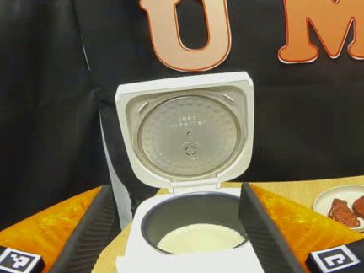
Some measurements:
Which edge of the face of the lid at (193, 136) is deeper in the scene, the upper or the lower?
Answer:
Lower.
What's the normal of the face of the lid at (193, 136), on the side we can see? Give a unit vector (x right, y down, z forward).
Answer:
[-0.03, 0.56, -0.83]
